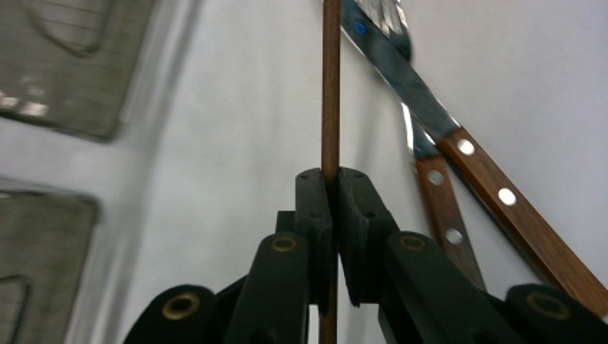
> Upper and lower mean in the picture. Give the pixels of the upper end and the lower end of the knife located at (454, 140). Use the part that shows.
(339, 4) and (601, 315)
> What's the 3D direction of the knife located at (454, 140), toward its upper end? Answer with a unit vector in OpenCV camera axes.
[-0.58, -0.80, 0.16]
